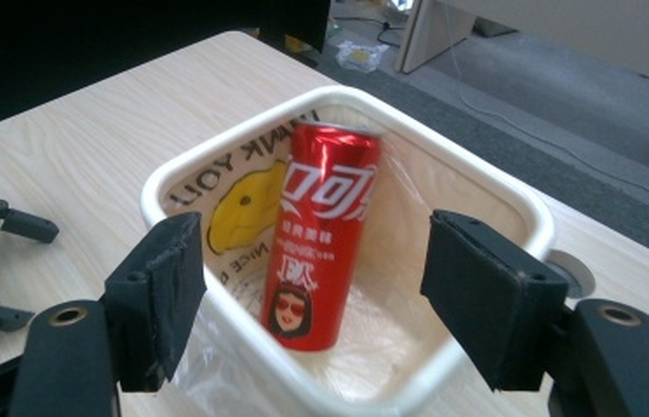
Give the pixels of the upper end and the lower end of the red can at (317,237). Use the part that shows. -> (341,127) and (292,350)
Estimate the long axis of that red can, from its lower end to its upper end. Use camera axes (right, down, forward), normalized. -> [0.21, -0.96, -0.19]
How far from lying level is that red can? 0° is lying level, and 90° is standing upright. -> 51 deg
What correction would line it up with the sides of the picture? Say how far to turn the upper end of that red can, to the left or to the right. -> turn it to the left by 12 deg
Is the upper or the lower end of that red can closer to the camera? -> the upper end
